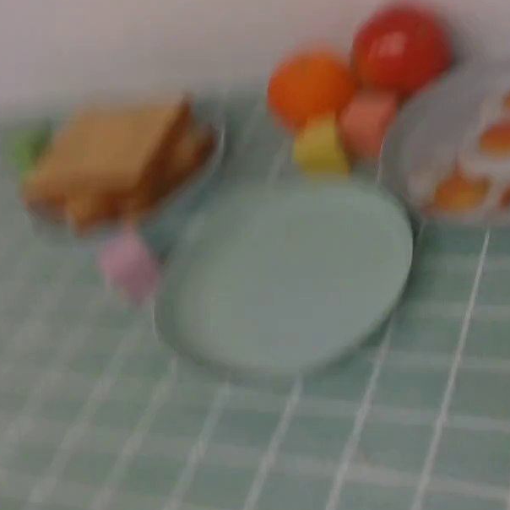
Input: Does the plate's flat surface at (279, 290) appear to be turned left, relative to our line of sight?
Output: Yep
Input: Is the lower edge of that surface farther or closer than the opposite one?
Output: Closer
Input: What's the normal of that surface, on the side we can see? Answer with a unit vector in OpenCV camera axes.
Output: [-0.41, -0.65, -0.64]
